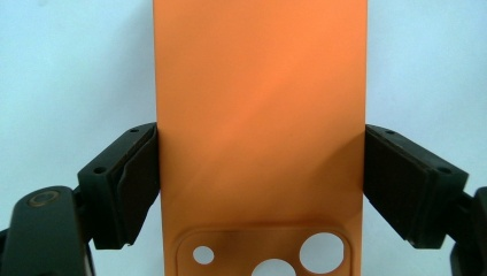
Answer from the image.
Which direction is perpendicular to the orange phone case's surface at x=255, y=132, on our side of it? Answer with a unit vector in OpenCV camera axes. (0.00, 0.08, -1.00)
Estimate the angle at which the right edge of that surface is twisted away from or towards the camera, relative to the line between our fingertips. 0°
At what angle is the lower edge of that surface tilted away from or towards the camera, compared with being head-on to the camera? away from the camera by 4°
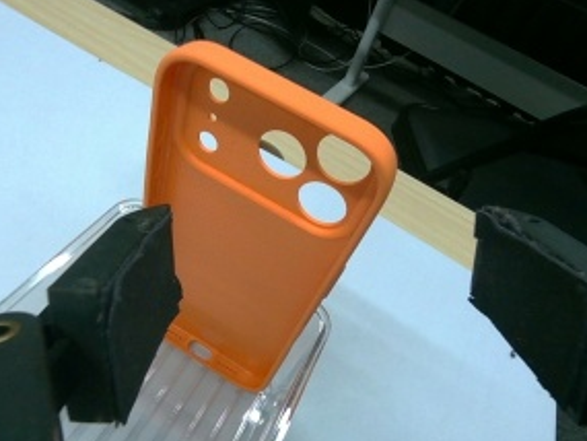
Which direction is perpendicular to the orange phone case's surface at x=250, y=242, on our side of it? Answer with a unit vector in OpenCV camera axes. (-0.40, 0.55, -0.73)
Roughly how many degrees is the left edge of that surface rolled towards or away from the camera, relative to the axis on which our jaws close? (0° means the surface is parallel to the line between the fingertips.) away from the camera by 24°
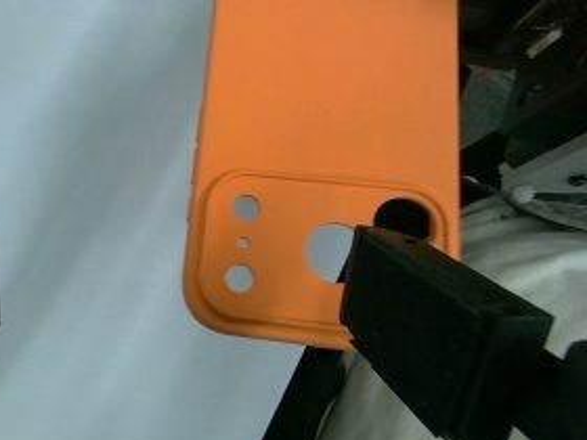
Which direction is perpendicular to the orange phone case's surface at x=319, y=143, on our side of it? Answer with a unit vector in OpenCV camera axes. (0.22, -0.27, -0.94)
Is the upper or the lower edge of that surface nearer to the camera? the lower edge
